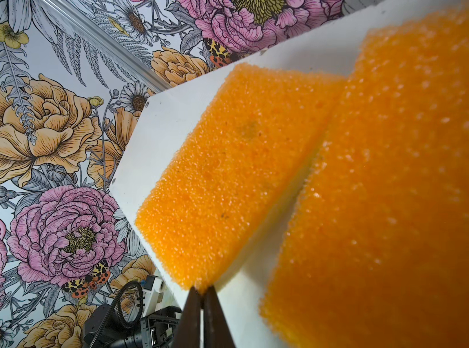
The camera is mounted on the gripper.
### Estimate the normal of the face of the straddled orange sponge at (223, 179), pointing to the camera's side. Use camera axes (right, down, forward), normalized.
[-0.34, -0.35, -0.87]

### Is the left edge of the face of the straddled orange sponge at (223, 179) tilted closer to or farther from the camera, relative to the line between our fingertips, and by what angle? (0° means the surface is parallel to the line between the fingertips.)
29 degrees farther from the camera

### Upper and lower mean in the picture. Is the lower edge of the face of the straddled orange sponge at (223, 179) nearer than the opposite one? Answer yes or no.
yes

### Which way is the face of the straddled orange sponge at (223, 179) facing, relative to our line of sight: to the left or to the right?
to the left

